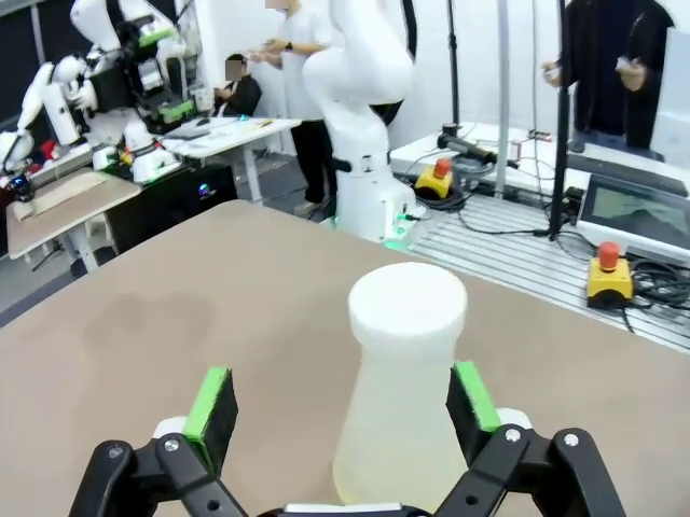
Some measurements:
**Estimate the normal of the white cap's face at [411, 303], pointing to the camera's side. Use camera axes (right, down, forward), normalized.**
[-0.13, -0.84, -0.52]

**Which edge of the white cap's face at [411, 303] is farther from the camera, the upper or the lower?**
upper

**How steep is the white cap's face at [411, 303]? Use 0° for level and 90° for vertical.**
1°

